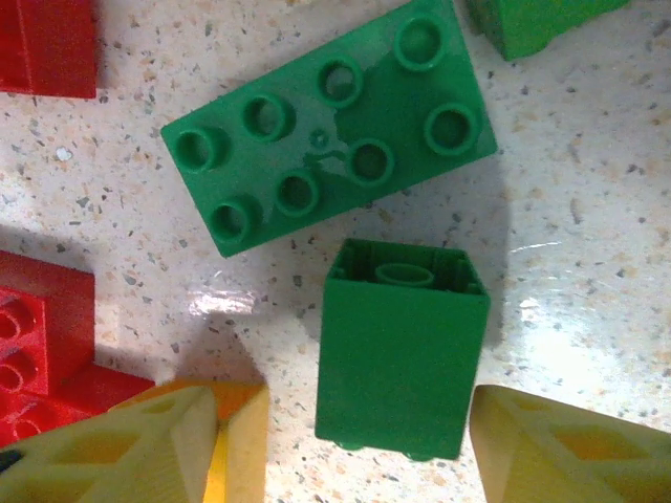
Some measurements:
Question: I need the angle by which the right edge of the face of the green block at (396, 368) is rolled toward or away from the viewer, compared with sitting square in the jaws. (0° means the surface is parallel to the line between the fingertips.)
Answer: 9° toward

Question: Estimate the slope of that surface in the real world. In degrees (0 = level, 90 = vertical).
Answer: 1°

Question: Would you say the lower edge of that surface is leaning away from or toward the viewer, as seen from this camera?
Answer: Away

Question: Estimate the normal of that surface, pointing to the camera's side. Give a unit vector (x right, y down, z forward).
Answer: (-0.17, 0.30, -0.94)

